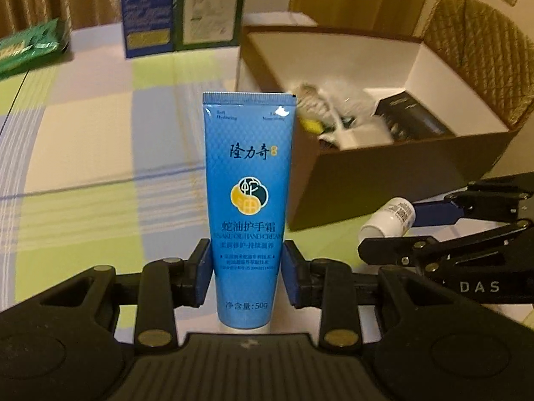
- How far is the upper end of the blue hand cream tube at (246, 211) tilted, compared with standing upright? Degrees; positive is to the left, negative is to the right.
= 13
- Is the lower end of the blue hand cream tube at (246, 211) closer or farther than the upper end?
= Farther.
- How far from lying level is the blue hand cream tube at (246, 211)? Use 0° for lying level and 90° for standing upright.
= 56 degrees.
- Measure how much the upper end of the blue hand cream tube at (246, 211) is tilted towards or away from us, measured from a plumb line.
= Away from us by 33 degrees.
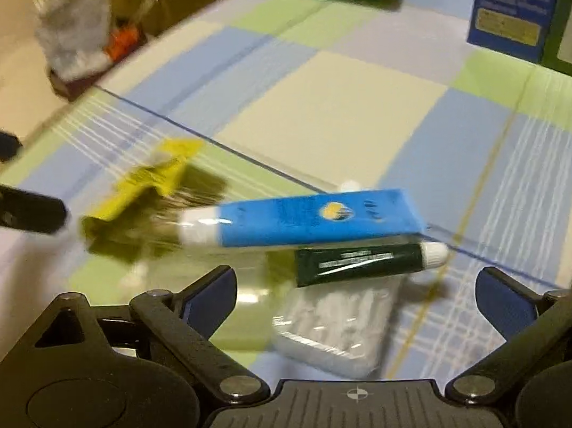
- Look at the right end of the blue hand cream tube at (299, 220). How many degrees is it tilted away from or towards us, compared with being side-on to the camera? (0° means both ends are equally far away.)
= Away from us by 9 degrees.
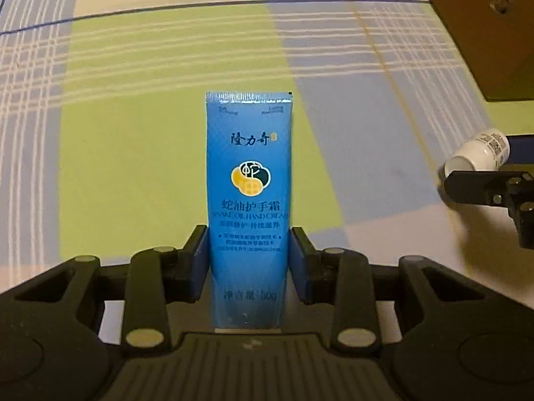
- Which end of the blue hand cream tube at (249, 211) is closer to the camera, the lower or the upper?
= The upper end.
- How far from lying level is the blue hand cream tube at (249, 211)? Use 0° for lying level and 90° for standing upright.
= 32 degrees.
